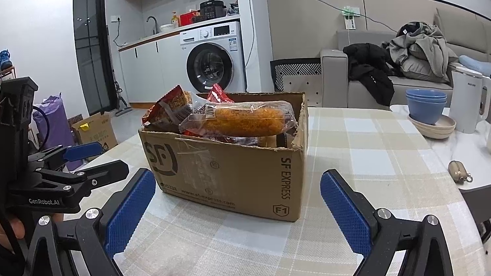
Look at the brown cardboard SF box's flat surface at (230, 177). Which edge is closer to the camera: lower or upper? upper
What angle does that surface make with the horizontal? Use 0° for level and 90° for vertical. 86°
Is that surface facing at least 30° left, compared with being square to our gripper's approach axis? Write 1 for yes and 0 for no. 0
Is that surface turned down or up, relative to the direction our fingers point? down
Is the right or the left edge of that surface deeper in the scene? left
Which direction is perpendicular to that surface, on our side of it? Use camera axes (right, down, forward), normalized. x=-0.32, y=0.51, z=-0.79
